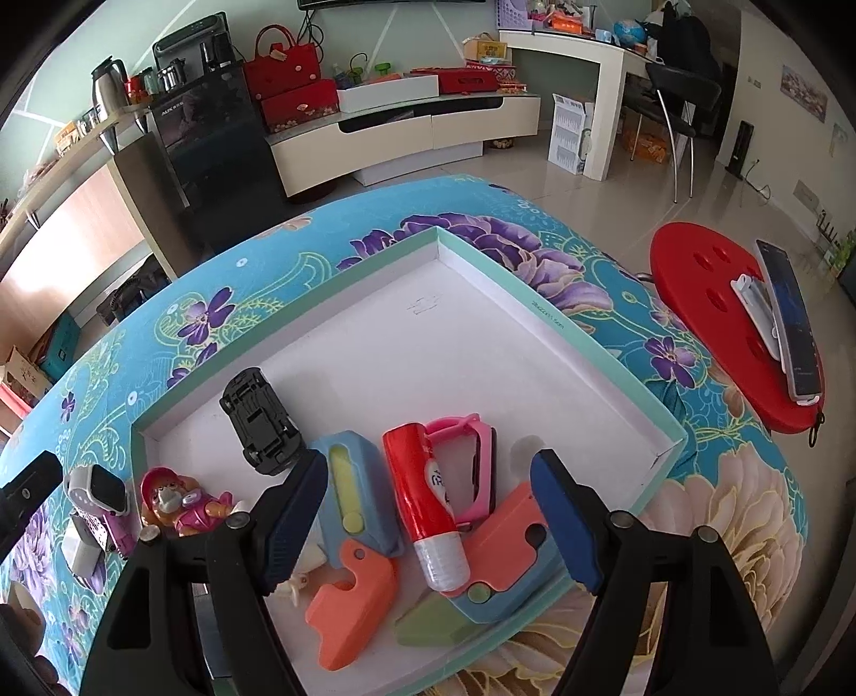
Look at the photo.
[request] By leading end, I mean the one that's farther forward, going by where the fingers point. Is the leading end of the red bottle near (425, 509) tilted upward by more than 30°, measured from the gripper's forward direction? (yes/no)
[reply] yes
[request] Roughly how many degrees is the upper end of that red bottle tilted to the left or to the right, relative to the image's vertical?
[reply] to the left by 17°
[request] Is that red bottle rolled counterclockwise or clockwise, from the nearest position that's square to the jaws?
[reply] counterclockwise
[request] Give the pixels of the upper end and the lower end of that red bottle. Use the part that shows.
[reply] (400, 425) and (451, 590)
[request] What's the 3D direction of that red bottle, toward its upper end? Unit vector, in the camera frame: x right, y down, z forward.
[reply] [-0.29, -0.81, 0.52]
